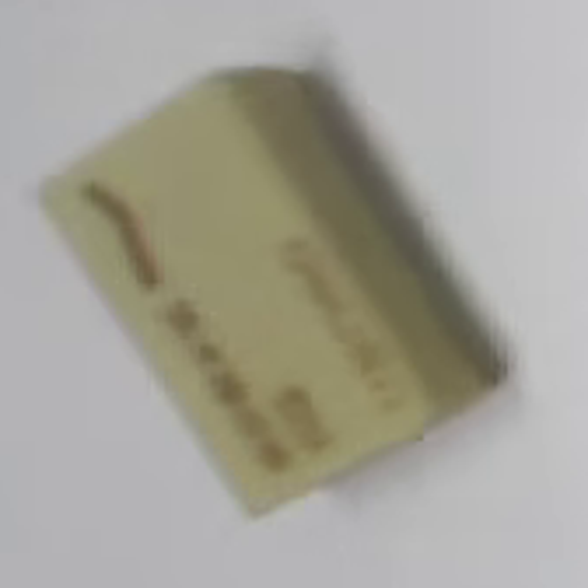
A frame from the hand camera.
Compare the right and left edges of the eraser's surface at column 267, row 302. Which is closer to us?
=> The right edge
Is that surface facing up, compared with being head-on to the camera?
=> Nope
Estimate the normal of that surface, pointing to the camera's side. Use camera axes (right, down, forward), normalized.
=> [-0.45, 0.21, -0.87]
